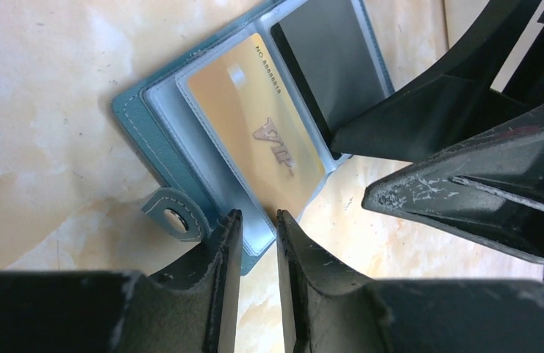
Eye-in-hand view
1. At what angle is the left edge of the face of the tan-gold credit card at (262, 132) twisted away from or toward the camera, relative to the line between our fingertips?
38° toward the camera
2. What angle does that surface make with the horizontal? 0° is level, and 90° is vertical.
1°
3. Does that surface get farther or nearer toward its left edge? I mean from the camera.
nearer
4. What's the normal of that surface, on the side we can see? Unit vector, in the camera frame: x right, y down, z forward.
(0.64, 0.04, -0.76)
